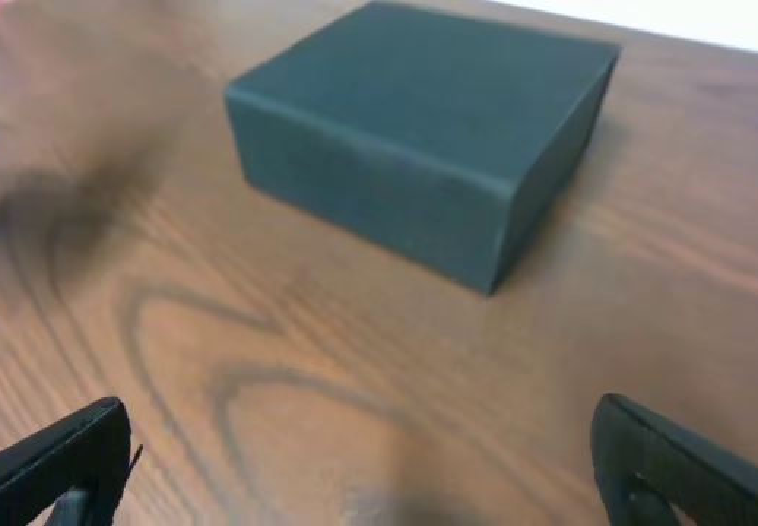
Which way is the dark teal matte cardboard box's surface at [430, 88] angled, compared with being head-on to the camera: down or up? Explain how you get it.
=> Normal (right, down, forward): x=-0.03, y=-0.66, z=-0.75
Result: Up
